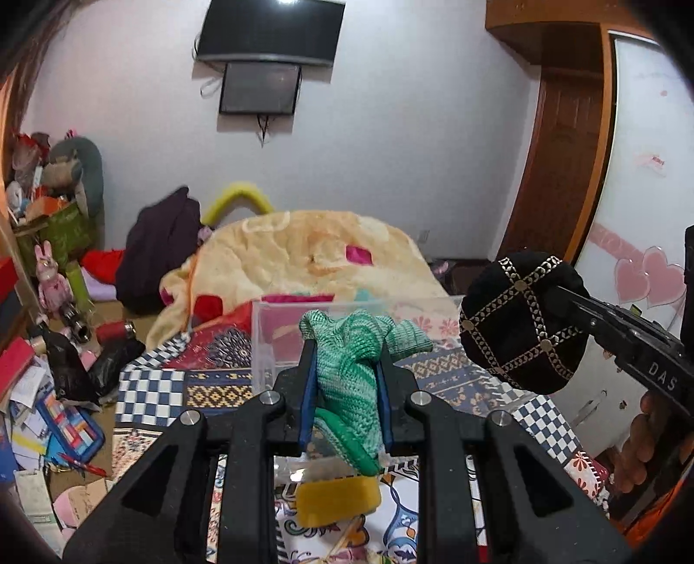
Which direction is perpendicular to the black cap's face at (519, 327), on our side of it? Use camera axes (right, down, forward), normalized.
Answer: (-0.66, 0.04, -0.75)
